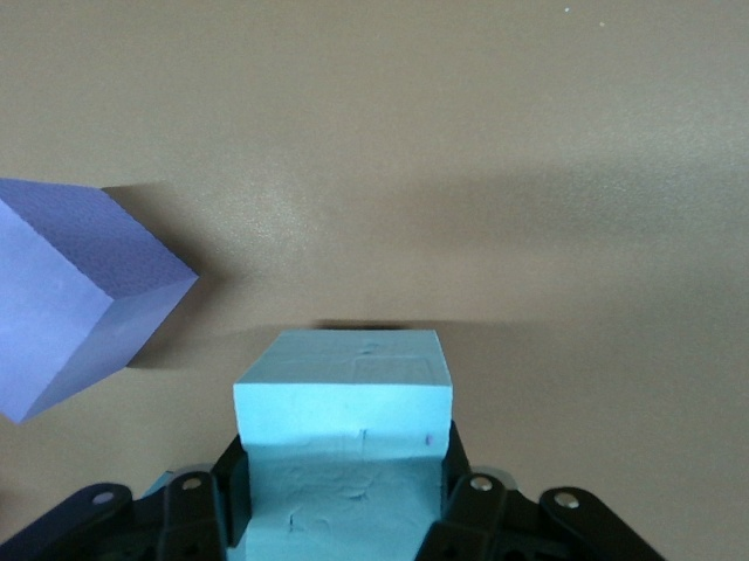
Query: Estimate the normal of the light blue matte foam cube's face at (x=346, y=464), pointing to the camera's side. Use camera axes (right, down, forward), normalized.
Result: [-0.04, 0.13, -0.99]
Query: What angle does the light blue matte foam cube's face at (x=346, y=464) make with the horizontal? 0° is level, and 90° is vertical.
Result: 3 degrees.
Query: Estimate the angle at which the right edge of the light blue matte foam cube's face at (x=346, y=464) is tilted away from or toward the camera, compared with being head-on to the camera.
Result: 6 degrees toward the camera.
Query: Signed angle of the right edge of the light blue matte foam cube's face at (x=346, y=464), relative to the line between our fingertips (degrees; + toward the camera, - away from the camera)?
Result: 2
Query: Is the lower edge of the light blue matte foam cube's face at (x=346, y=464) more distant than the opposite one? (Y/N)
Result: Y
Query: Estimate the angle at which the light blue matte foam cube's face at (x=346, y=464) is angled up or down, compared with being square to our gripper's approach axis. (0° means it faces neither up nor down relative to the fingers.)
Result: 3 degrees down.
